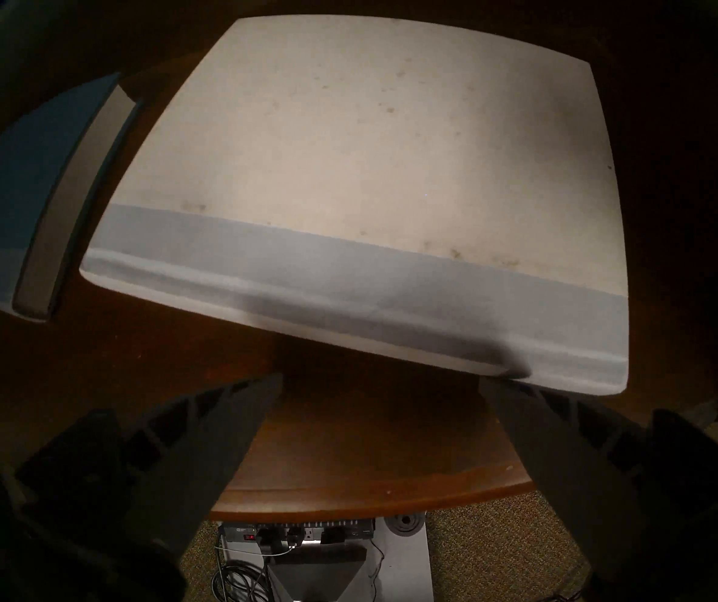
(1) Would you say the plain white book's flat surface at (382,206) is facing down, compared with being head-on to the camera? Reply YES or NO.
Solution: NO
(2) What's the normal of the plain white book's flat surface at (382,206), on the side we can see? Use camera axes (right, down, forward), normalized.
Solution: [-0.08, -0.27, -0.96]
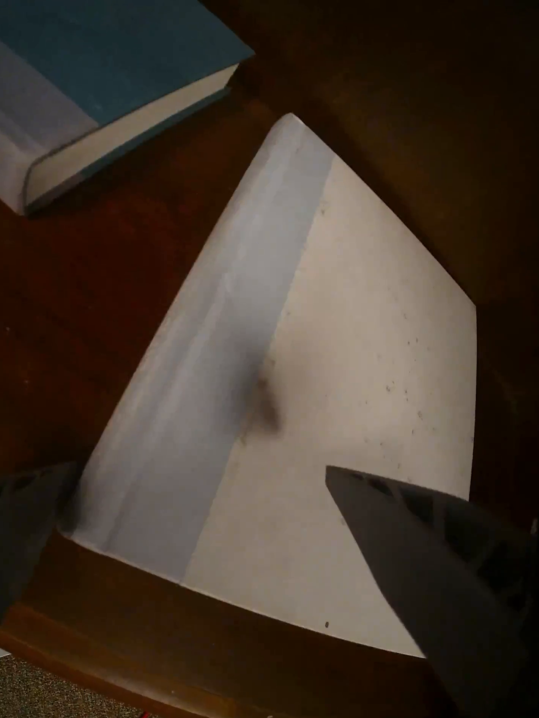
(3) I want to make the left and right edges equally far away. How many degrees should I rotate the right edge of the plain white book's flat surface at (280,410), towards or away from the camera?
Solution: Turn it 40° towards the camera
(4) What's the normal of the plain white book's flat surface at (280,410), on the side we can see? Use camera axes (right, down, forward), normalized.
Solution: [0.62, -0.25, -0.74]
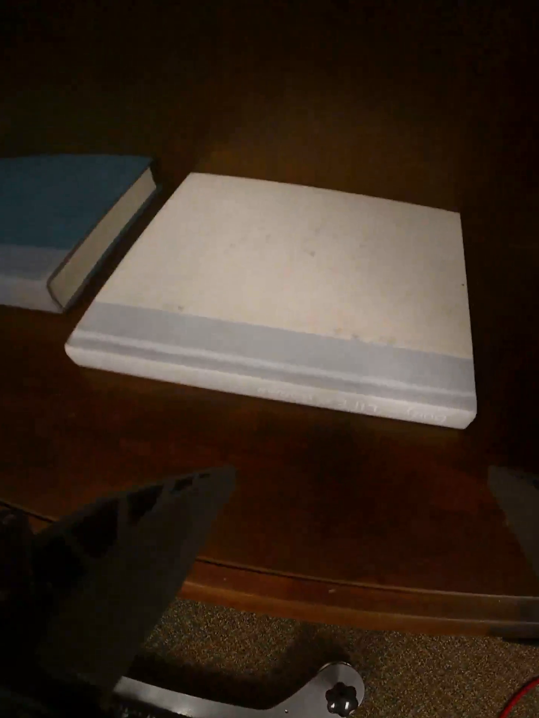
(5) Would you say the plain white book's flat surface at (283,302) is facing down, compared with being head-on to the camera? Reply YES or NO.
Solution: NO
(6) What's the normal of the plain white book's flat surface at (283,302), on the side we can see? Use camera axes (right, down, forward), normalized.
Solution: [-0.09, -0.57, -0.81]
